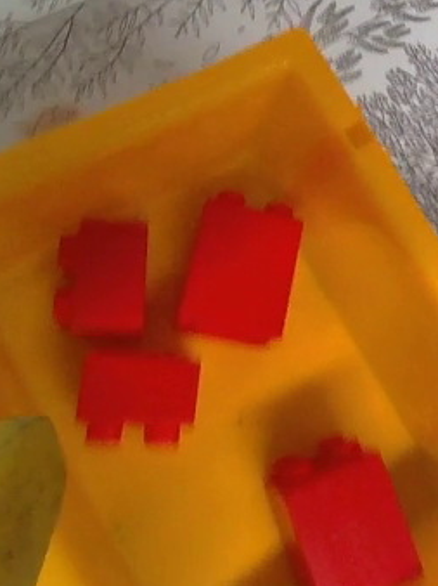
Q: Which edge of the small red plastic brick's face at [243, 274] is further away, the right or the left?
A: right
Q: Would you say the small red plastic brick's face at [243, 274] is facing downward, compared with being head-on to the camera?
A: no
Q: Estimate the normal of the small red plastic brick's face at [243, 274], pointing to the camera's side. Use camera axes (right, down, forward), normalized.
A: [0.14, -0.15, -0.98]
